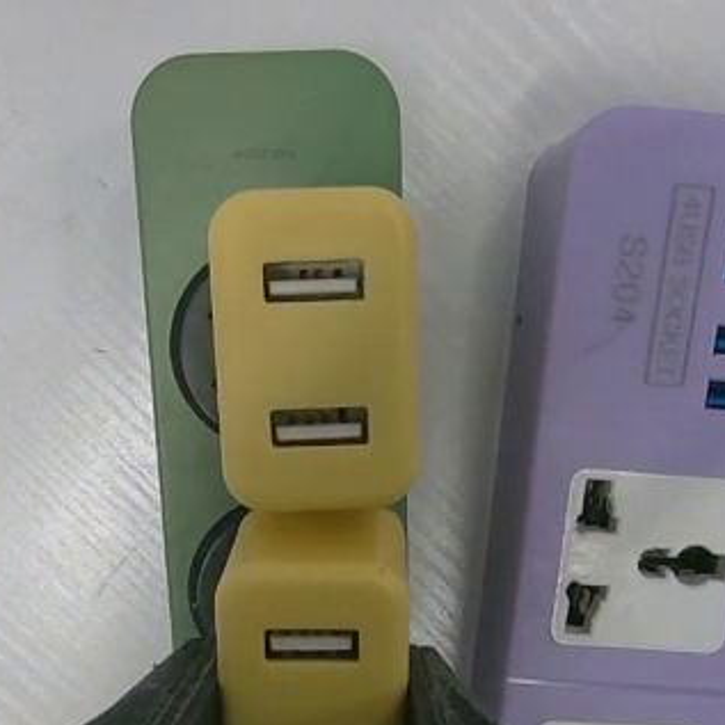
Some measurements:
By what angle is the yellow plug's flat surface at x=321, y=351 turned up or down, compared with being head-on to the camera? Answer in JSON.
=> {"direction": "down", "degrees": 2}
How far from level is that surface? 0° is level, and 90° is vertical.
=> 2°
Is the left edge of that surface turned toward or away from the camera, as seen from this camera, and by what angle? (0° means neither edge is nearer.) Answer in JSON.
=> {"direction": "toward", "degrees": 1}
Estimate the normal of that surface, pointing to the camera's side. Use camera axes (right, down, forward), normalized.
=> (0.06, 0.05, -1.00)
